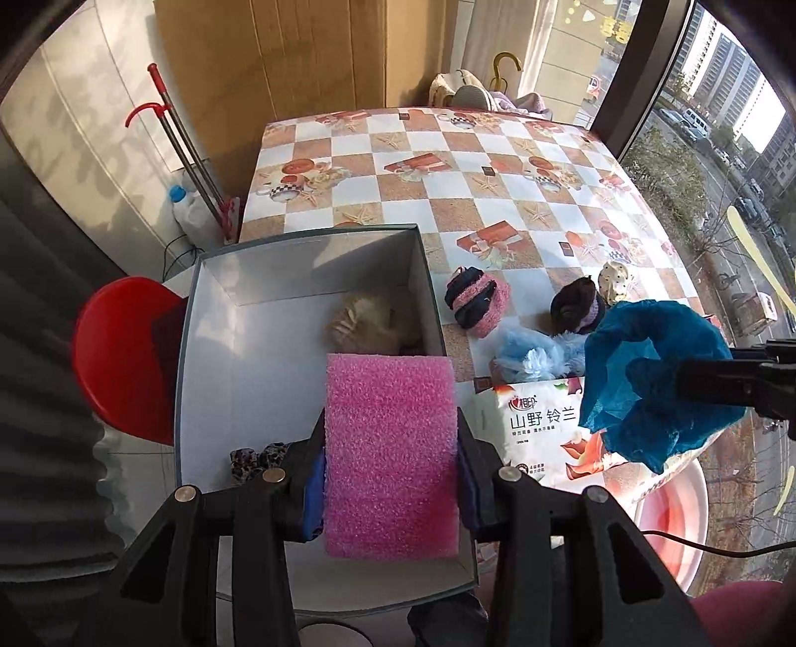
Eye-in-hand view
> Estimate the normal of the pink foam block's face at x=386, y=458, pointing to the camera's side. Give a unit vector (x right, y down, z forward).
x=0.08, y=-0.39, z=-0.92
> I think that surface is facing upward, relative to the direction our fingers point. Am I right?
Yes.
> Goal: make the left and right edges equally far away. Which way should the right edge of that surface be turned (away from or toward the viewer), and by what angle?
Turn it toward the viewer by 2 deg.
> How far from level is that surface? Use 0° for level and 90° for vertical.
2 deg.
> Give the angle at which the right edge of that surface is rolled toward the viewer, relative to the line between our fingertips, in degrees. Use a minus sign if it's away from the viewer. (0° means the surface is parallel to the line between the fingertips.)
-2
